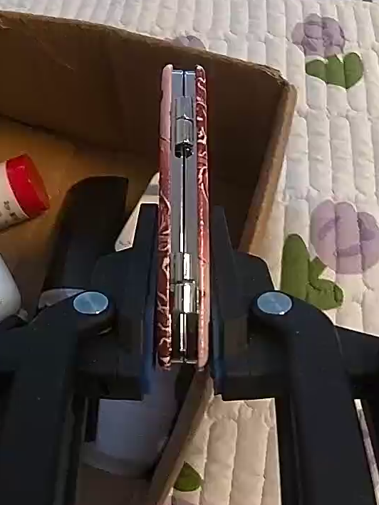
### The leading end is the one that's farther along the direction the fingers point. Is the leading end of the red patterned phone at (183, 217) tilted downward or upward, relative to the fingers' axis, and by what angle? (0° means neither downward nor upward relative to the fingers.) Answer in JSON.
{"direction": "up", "degrees": 44}

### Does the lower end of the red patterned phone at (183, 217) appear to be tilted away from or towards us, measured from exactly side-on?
Towards

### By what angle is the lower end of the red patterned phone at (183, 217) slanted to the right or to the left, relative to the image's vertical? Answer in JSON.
{"direction": "none", "degrees": 0}

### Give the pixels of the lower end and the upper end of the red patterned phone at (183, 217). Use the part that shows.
(184, 368) and (182, 65)

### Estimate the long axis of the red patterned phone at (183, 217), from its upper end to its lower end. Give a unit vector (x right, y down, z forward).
x=0.01, y=0.98, z=-0.21

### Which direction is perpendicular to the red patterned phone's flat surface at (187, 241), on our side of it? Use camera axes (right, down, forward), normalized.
x=0.05, y=-0.23, z=-0.97

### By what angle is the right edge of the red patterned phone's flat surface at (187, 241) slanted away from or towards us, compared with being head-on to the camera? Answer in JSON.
{"direction": "away", "degrees": 3}

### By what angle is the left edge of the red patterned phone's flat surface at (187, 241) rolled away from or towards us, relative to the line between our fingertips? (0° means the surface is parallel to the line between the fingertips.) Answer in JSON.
{"direction": "towards", "degrees": 2}

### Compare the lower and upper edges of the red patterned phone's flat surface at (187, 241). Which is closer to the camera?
Lower

